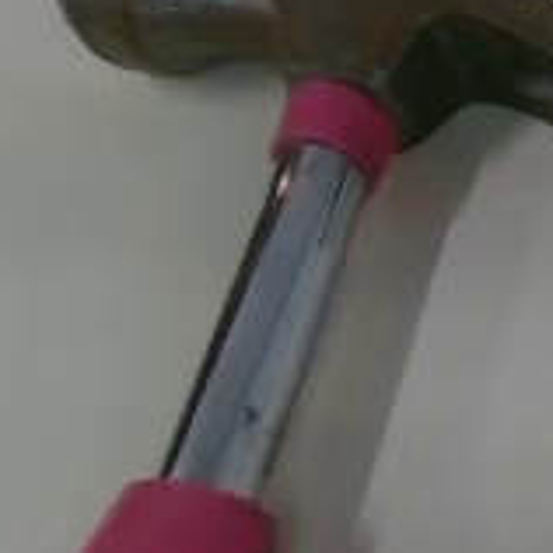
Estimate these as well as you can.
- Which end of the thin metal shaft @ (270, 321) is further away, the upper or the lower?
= The upper end.
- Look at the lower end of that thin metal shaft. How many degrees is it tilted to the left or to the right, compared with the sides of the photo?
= 20 degrees to the left.
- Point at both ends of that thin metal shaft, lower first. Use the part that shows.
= (210, 490) and (332, 151)
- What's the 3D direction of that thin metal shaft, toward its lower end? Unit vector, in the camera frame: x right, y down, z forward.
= (-0.31, 0.81, -0.49)
